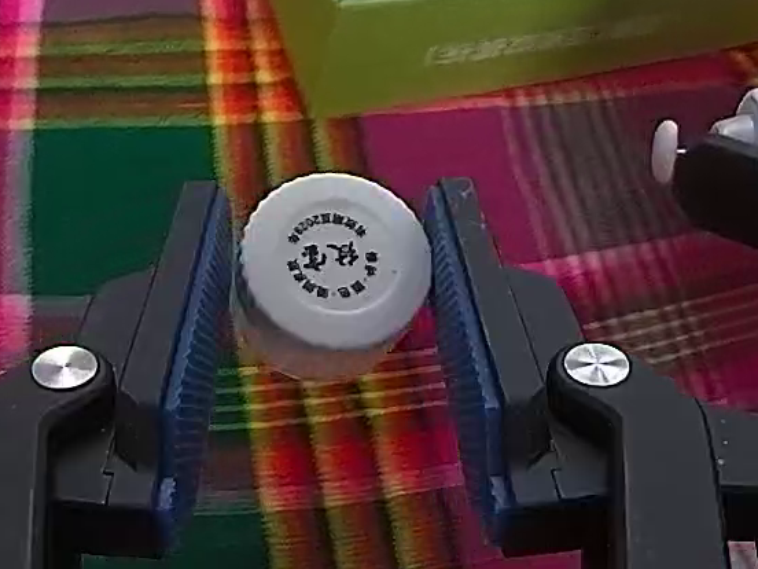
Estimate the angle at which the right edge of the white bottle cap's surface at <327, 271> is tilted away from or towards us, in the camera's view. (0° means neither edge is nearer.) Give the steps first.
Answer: Normal (right, down, forward): (0.21, -0.30, -0.93)
Result: away from us by 10°
